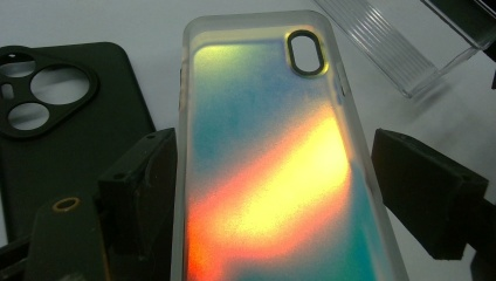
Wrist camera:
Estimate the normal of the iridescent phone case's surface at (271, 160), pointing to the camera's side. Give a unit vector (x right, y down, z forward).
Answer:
(-0.02, -0.36, -0.93)
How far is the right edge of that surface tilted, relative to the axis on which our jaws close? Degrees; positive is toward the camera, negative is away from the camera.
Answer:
1
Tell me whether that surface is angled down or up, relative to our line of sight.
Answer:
up
